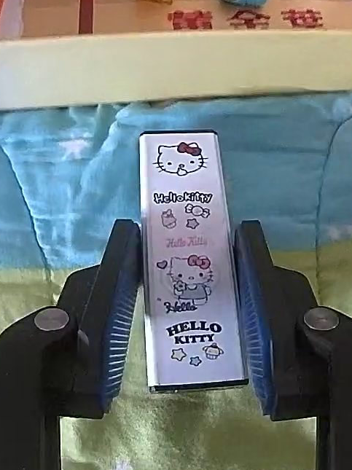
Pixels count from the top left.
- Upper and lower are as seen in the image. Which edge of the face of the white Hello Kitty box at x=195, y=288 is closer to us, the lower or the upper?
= lower
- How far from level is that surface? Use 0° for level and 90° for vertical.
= 6°
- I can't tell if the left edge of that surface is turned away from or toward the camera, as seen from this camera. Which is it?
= toward
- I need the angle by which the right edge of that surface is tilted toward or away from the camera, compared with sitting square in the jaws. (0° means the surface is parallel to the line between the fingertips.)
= away by 7°
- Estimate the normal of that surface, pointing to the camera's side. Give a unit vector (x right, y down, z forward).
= x=0.11, y=-0.34, z=-0.94
